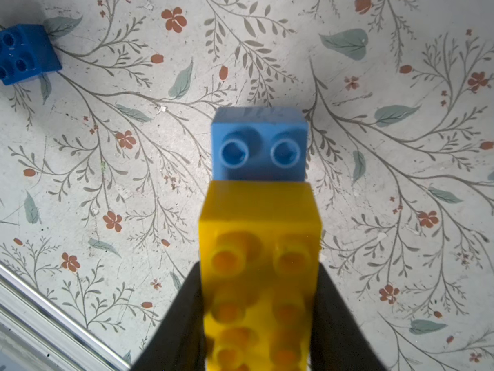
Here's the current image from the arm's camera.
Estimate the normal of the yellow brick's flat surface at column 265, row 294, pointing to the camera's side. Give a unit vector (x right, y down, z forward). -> (-0.06, 0.35, -0.94)
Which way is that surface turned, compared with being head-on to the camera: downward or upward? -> Down.
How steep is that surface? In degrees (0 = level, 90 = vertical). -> 9°.
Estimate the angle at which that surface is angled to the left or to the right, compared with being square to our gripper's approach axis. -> 0°.
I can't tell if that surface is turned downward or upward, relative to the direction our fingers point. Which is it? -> Up.
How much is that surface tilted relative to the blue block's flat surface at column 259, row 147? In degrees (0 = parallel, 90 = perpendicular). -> 4°.
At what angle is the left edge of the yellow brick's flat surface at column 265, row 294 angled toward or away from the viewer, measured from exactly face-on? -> 0°.
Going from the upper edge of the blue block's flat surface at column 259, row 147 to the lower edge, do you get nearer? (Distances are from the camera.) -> No.
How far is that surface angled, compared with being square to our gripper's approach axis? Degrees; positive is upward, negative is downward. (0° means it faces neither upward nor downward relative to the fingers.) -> 15
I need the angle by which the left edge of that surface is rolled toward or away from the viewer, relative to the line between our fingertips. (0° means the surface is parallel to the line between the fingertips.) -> 1° toward.
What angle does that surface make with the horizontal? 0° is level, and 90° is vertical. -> 6°.
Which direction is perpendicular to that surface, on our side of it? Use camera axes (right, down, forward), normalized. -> (-0.04, 0.40, -0.92)
